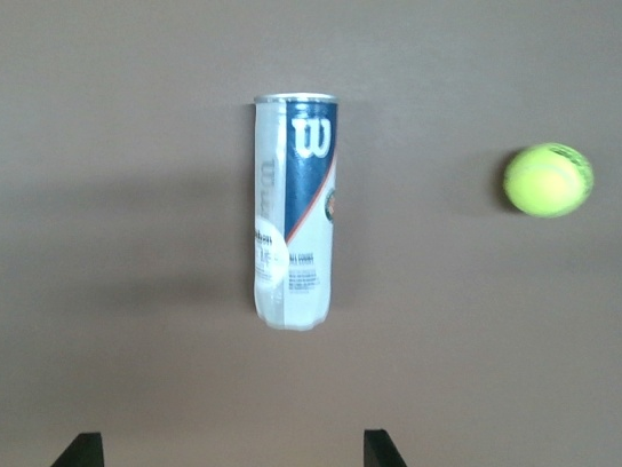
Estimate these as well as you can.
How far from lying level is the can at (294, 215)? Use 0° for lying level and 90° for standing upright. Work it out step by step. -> Ends: upper (293, 93); lower (294, 329)
Axis, lower to upper (right, down, forward): x=0.00, y=-0.98, z=-0.20
Up: x=0.10, y=0.20, z=-0.97
Result: 0°.
